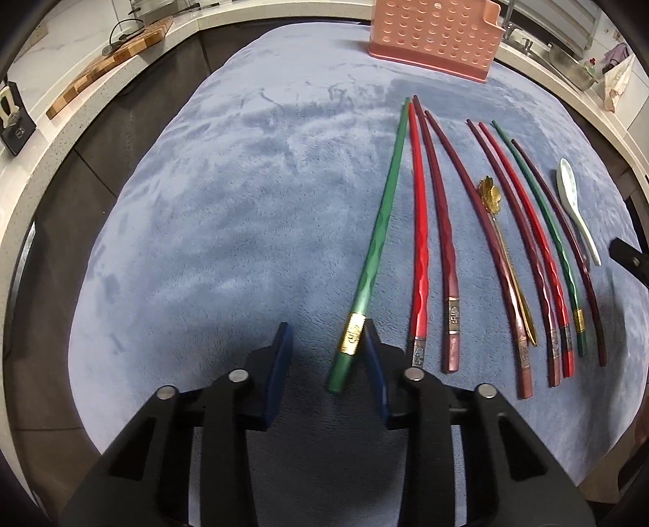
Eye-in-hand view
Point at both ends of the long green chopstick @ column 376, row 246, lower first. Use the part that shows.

column 332, row 393 and column 408, row 98

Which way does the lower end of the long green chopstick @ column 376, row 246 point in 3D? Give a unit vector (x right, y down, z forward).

x=-0.31, y=0.88, z=-0.36

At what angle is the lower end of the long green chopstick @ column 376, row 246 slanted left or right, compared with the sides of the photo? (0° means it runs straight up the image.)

Left by 14°

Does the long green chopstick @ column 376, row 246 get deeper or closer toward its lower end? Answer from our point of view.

Closer

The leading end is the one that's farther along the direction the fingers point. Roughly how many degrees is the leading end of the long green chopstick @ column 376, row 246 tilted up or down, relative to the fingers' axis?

Up by 52°

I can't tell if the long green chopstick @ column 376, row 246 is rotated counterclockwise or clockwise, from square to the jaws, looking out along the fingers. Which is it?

Clockwise

